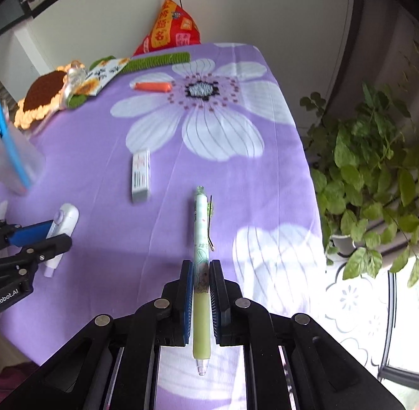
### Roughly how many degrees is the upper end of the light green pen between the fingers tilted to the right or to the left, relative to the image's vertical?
Left by 1 degree

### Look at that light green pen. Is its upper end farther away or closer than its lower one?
Farther away

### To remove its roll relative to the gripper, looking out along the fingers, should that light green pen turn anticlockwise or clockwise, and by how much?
Turn it clockwise by 1 degree

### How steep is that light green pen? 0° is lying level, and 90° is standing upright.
8 degrees

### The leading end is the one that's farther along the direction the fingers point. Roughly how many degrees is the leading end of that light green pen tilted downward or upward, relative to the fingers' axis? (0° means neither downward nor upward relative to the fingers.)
Up by 46 degrees

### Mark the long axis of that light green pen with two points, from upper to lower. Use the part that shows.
<201, 186> and <202, 375>

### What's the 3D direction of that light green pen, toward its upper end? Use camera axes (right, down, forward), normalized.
(-0.03, -0.84, 0.53)

